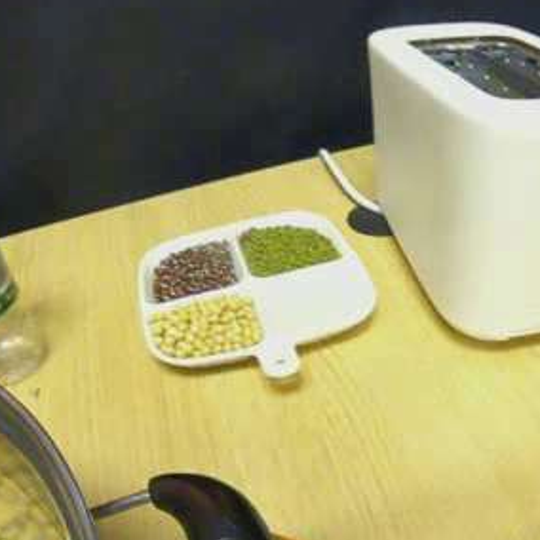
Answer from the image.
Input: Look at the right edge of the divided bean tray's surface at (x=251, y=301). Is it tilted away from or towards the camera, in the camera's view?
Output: Towards.
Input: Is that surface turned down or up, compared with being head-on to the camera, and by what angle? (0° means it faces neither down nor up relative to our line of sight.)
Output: Up by 51°.
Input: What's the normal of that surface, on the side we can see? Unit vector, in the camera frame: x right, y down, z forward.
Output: [-0.11, -0.80, -0.59]
